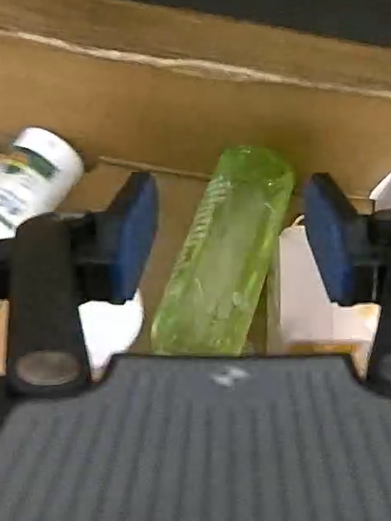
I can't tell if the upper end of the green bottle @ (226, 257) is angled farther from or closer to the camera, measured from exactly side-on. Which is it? farther from the camera
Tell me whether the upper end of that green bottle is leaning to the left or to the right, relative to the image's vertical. to the right
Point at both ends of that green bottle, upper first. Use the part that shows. (263, 147) and (187, 366)
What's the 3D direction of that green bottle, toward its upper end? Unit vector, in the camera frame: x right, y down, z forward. [0.32, -0.89, 0.33]
